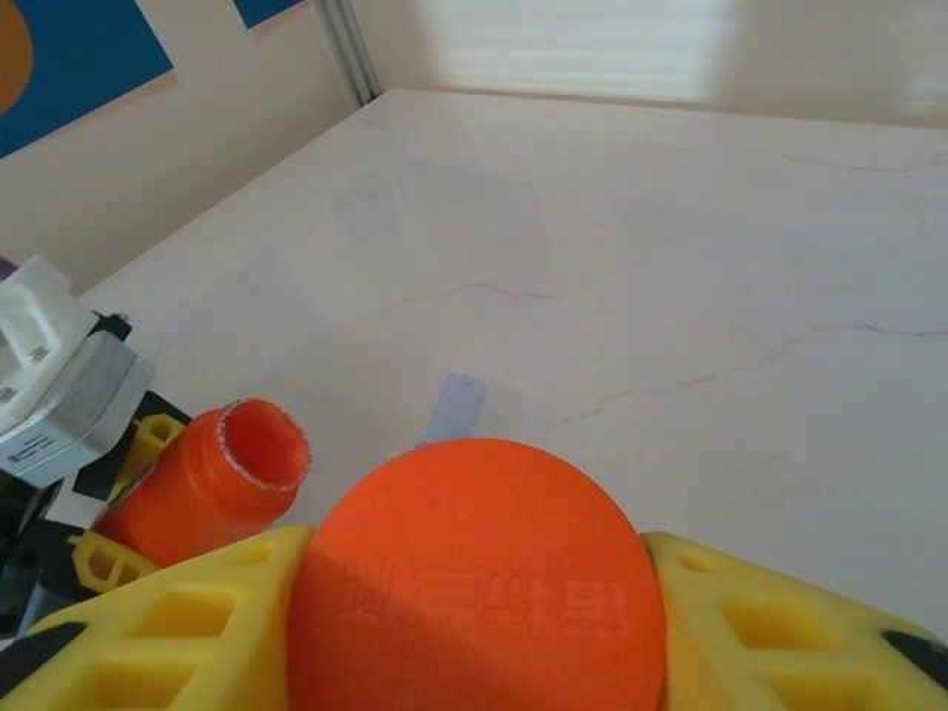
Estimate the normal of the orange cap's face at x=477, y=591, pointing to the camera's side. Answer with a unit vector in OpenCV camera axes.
[-0.01, -0.54, -0.84]
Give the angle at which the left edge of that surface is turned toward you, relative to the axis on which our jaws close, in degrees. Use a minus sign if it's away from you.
-1
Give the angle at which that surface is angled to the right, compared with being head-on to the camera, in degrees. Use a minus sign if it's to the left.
0
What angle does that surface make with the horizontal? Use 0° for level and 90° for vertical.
18°
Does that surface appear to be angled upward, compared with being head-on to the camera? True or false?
true
